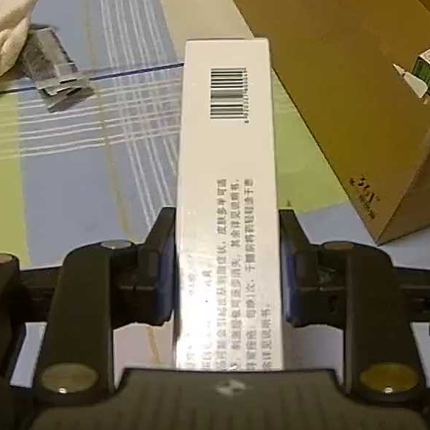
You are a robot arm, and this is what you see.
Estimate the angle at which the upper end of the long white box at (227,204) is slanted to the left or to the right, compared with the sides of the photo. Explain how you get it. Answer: Ends: upper (231,37); lower (223,369)
Result: To the right by 1 deg
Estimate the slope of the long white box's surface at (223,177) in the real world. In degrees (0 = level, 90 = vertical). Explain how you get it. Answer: Normal (right, down, forward): [-0.05, -0.36, -0.93]
Up: [0.08, -0.51, -0.86]
Result: 12 deg
